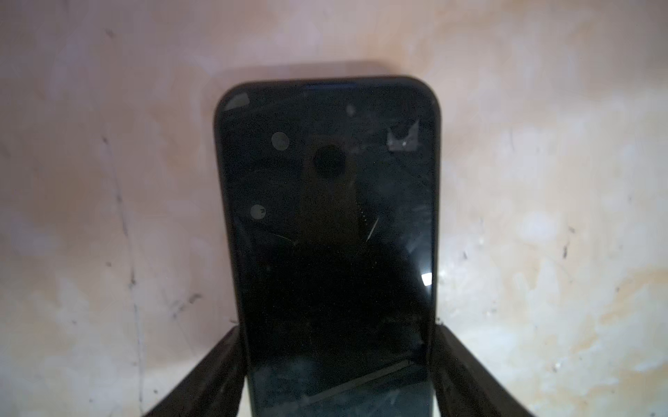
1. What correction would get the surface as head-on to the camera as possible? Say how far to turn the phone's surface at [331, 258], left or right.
Turn it left by 1 degree
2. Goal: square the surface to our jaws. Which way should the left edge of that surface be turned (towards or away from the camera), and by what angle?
Turn it away from the camera by 2 degrees
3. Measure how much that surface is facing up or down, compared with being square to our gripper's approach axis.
Up by 18 degrees
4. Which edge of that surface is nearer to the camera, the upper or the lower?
The upper edge
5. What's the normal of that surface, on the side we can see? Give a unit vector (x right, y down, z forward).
[0.03, 0.15, -0.99]
